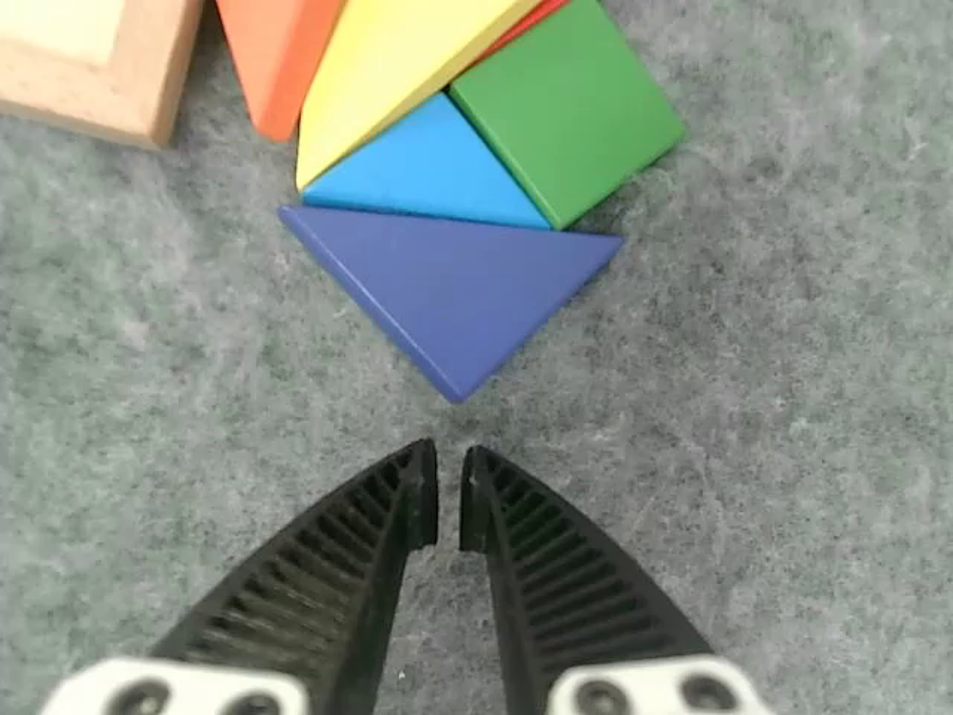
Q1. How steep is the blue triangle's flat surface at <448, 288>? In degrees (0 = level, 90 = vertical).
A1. 3 degrees

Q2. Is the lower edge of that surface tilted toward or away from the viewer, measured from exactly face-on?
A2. toward the viewer

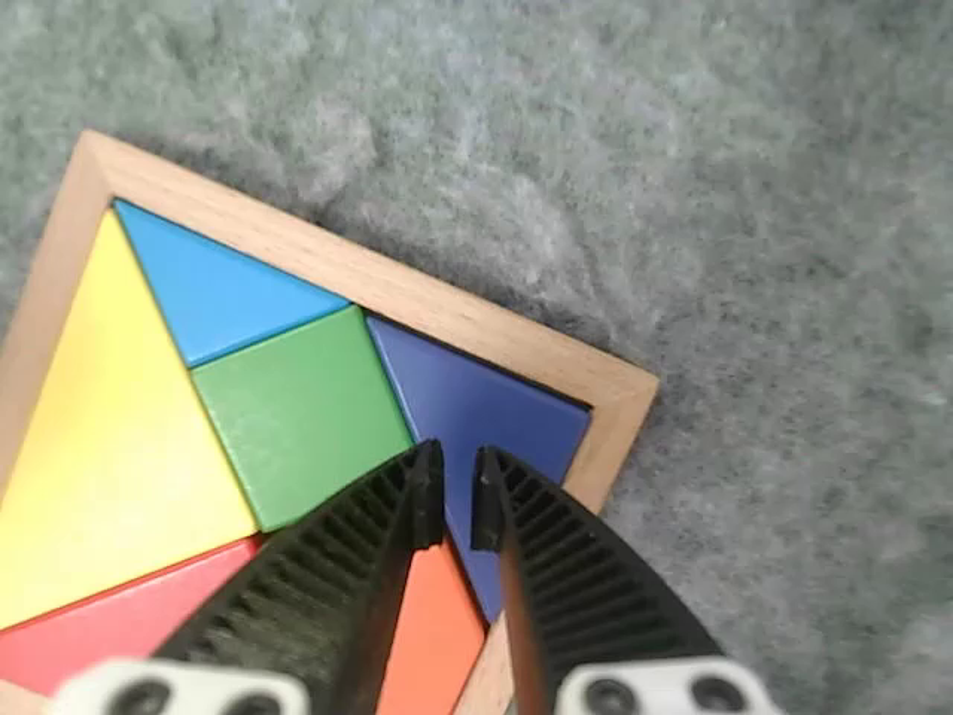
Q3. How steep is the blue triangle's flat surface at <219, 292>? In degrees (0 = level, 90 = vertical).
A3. 3 degrees

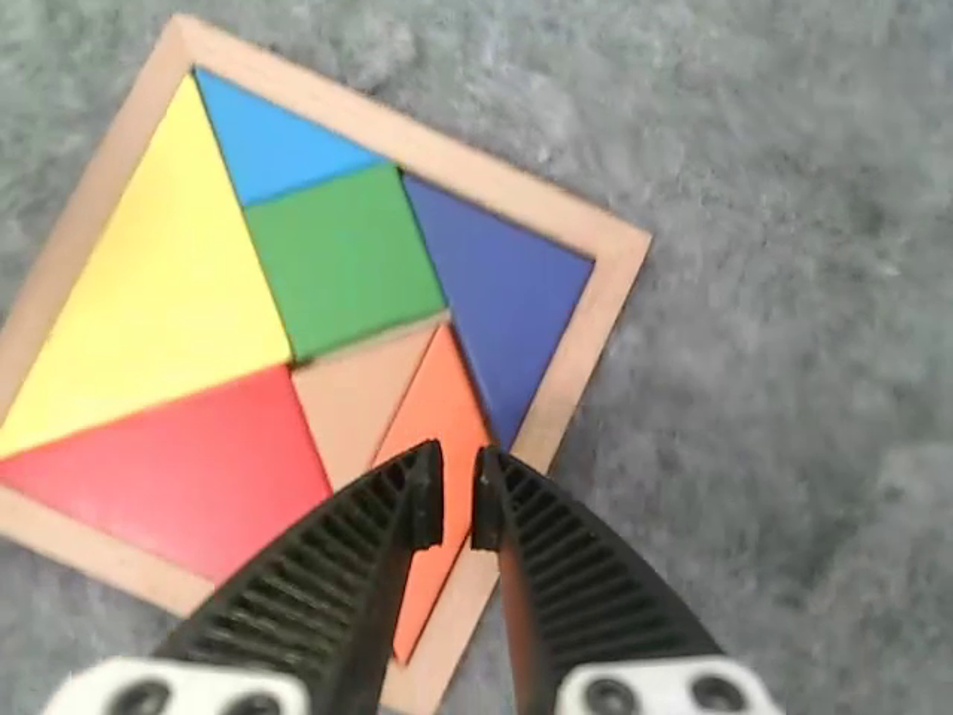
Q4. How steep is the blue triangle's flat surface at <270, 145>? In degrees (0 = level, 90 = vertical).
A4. 2 degrees

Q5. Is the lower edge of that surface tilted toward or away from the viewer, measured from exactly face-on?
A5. toward the viewer

